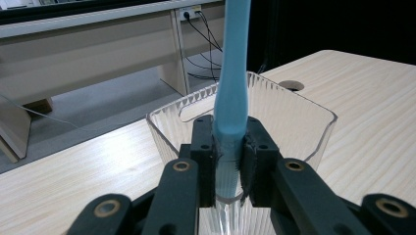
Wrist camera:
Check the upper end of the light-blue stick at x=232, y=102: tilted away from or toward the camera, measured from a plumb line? away from the camera
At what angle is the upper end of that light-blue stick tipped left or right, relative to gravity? right by 6°
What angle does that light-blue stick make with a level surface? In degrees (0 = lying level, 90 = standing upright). 75°
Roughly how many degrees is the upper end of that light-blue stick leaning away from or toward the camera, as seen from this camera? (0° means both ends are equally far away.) toward the camera by 19°
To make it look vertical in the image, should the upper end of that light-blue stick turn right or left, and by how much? turn it left by 4°
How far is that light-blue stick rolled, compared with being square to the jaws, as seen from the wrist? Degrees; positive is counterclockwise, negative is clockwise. -2
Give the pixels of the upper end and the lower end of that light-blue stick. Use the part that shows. x=239, y=0 and x=225, y=197
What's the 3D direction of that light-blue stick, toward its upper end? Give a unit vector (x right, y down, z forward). [0.03, -0.94, -0.34]
